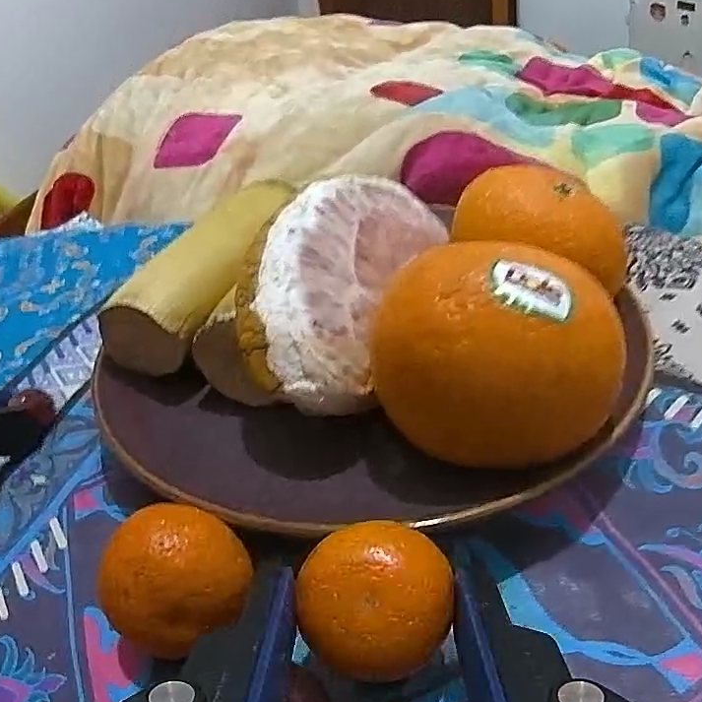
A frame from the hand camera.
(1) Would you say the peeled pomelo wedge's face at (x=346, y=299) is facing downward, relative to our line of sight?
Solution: Nope.
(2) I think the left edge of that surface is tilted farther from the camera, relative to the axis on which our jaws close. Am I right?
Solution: Nope.
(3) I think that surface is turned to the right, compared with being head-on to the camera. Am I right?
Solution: Yep.
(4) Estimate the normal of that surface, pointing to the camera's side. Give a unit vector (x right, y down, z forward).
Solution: (0.58, -0.41, -0.70)
